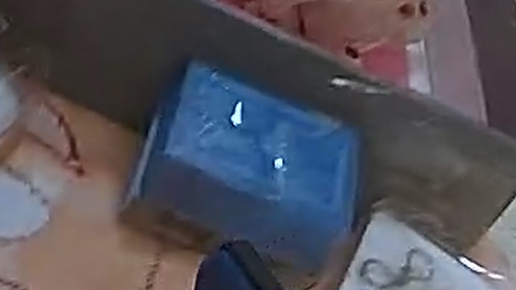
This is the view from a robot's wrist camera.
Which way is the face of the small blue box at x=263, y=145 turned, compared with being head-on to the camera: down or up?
up
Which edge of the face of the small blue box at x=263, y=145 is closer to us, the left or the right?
left
